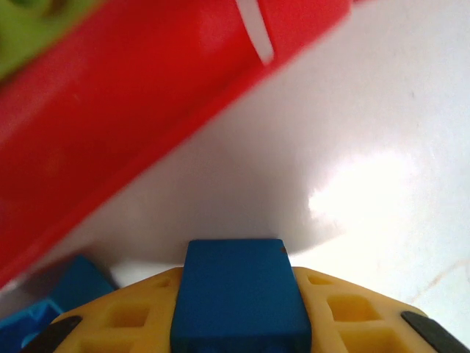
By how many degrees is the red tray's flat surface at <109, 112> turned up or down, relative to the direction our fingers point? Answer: 2 degrees down
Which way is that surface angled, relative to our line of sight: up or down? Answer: down
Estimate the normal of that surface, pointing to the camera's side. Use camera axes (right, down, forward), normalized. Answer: x=0.18, y=0.46, z=-0.87
